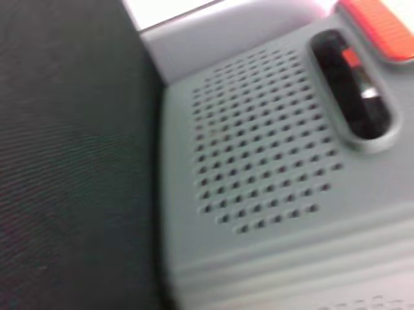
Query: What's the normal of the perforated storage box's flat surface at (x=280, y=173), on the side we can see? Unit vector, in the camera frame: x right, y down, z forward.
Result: [-0.44, -0.58, -0.69]
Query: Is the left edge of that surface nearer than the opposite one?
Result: nope
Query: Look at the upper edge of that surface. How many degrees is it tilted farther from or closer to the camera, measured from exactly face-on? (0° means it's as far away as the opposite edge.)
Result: farther from the camera by 35°
